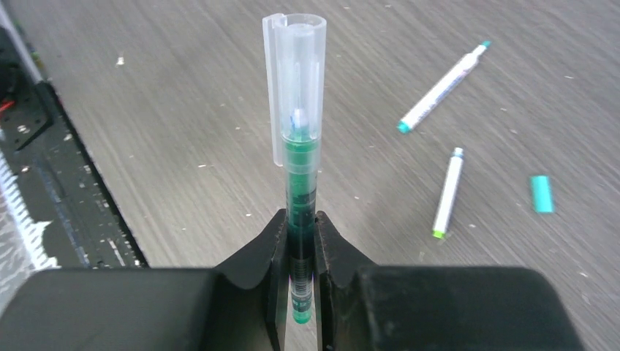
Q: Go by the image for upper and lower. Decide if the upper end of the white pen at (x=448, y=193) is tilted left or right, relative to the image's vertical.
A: right
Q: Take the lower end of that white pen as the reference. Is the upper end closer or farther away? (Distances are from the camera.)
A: farther away
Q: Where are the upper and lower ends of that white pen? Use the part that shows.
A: (x=459, y=147) and (x=438, y=237)
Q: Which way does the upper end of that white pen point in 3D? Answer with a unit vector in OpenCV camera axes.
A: x=0.27, y=-0.96, z=0.10
